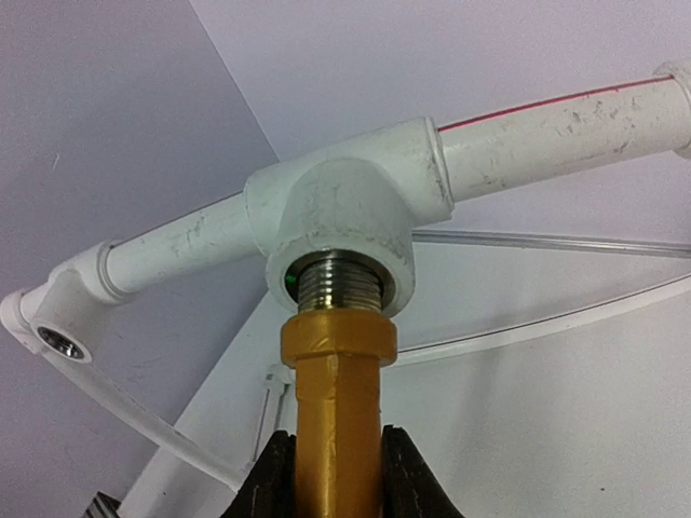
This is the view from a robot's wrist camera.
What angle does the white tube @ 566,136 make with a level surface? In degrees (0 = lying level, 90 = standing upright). 2°
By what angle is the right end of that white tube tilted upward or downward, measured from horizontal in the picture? 15° up
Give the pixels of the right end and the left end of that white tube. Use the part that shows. 689,106 and 445,170
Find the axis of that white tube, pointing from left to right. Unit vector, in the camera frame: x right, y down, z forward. x=0.91, y=-0.25, z=-0.34
